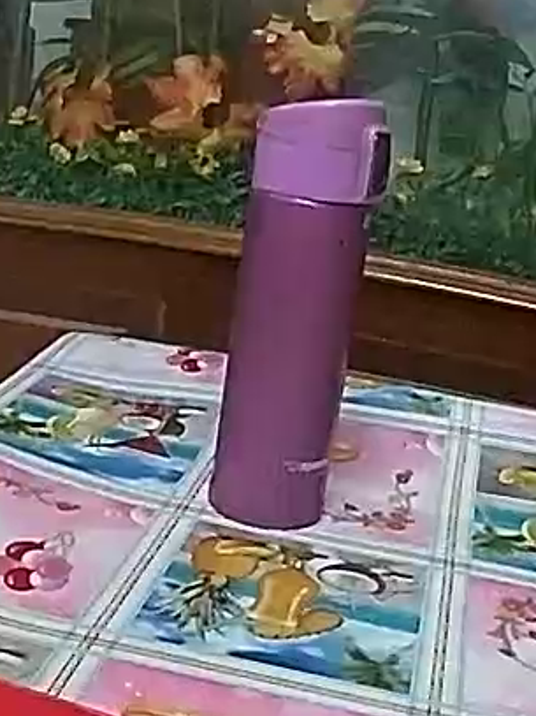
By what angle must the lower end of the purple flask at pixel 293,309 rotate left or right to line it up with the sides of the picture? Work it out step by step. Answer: Ends: lower 254,526; upper 329,92
Result: Turn it right by 10°
